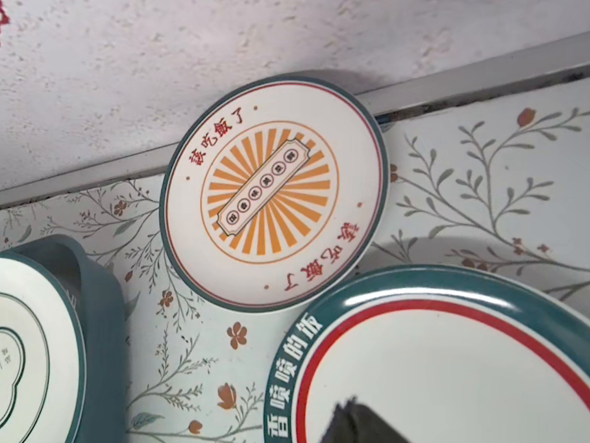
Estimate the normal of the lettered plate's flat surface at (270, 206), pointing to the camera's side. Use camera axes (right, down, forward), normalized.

x=-0.34, y=-0.32, z=-0.88

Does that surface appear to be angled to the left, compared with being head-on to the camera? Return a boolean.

True

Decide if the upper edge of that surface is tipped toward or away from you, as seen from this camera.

Away from me.

